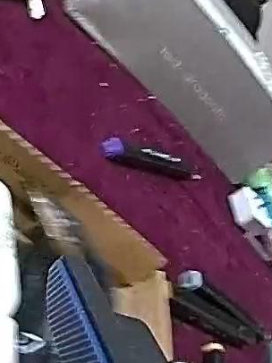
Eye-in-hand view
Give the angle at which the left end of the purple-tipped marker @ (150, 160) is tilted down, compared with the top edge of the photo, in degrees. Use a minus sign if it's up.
-17
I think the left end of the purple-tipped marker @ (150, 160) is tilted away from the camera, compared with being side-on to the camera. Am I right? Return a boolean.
False
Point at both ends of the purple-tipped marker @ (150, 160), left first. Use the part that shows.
(99, 145) and (200, 175)
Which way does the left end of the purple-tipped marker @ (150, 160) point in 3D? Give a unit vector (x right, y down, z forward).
(-0.49, -0.11, -0.87)
